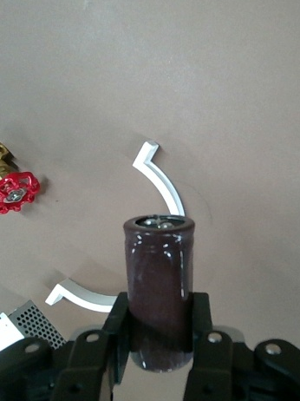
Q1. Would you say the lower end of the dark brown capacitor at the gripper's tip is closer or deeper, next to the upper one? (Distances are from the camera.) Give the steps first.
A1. Ends: lower [163, 371]; upper [157, 216]
Axis, upper to lower (right, down, forward): (0.04, 0.99, 0.16)
Result: deeper

